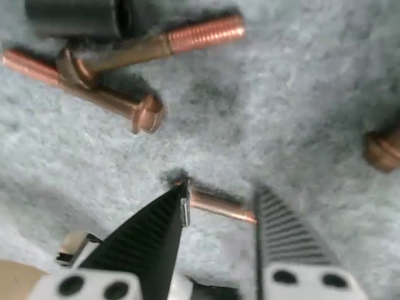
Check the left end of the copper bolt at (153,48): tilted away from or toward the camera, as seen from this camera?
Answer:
Away
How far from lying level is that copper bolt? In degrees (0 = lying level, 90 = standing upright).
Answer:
4 deg
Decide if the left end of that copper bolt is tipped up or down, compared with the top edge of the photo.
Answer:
Down
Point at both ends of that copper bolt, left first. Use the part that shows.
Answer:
(61,76) and (243,21)
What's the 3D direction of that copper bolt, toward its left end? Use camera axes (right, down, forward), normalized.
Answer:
x=-0.94, y=0.17, z=0.28
